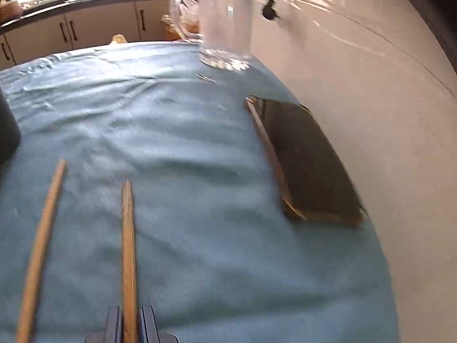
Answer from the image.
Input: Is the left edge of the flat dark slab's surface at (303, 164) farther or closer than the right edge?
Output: closer
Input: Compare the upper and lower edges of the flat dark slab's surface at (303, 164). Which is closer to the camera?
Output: lower
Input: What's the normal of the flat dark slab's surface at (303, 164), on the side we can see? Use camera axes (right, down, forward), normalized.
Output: [0.15, -0.71, -0.69]
